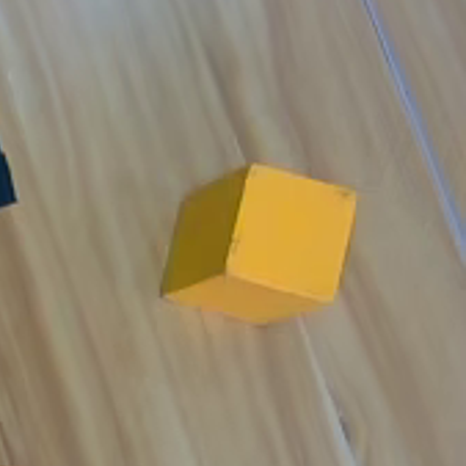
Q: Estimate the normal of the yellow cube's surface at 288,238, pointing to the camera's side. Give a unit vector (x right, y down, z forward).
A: [0.51, -0.24, -0.82]
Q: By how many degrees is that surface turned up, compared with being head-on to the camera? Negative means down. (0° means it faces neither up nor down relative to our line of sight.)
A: 16
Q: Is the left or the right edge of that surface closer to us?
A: The left edge.
